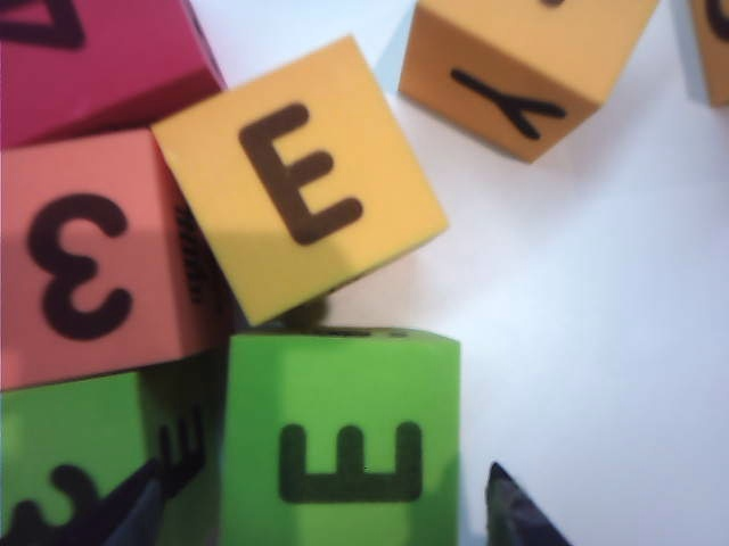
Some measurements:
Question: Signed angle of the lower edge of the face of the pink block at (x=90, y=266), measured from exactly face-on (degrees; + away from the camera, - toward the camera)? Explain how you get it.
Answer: Normal (right, down, forward): (0.04, -0.07, -1.00)
Result: -5

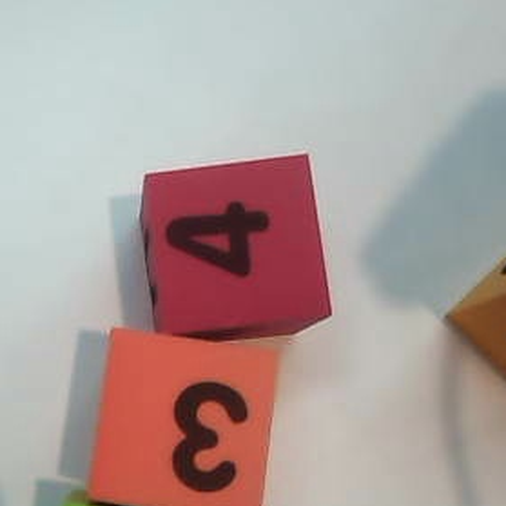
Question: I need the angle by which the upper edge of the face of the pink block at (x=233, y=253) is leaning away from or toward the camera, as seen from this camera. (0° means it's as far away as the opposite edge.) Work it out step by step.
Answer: Normal (right, down, forward): (0.15, -0.20, -0.97)
Result: 11° away

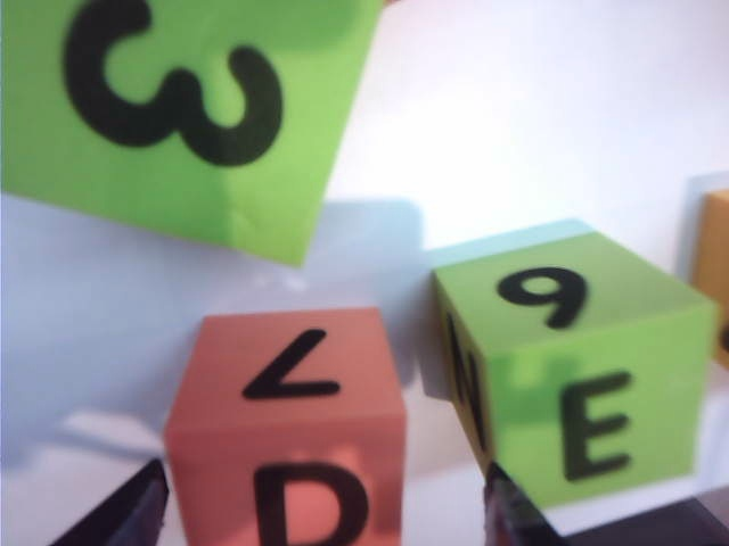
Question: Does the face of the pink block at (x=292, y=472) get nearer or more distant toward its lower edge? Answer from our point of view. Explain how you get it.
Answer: Normal (right, down, forward): (0.10, 0.37, -0.92)
Result: more distant

